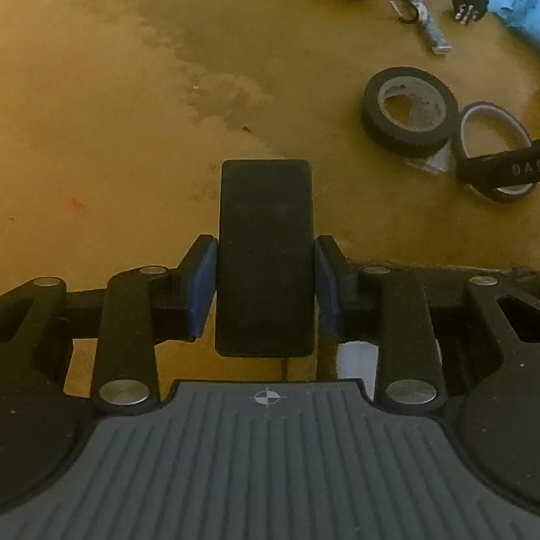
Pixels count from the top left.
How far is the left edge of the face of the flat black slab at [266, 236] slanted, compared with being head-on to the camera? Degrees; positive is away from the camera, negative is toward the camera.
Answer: -2
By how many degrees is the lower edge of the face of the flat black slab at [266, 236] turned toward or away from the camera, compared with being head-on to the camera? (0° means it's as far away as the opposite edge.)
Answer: 17° toward the camera.
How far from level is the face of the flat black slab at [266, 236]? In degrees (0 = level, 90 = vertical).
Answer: 11°.
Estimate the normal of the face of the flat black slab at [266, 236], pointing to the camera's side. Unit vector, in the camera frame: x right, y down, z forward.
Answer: [0.04, -0.22, -0.97]
